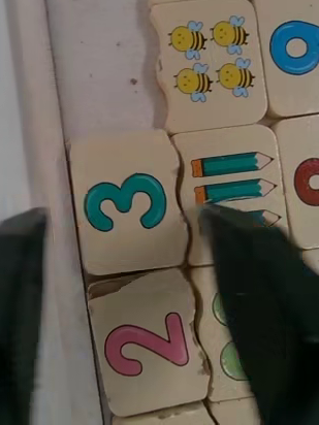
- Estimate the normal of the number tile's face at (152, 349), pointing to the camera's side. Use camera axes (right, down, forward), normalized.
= [0.17, 0.06, -0.98]
